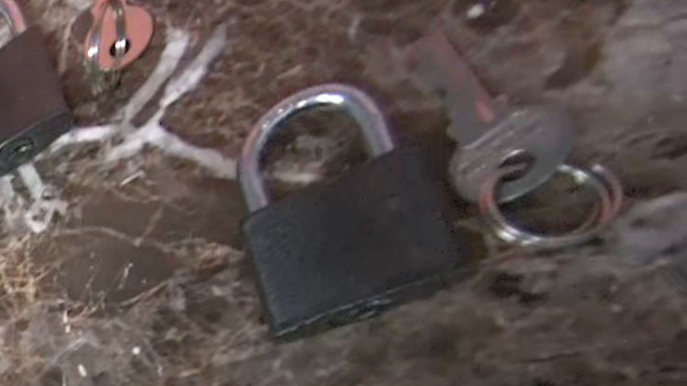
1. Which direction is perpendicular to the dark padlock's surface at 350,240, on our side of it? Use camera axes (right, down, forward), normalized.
x=0.01, y=-0.39, z=-0.92
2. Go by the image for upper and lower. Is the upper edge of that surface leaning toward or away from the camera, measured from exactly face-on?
Away from the camera
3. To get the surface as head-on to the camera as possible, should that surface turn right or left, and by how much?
Turn it 2 degrees left
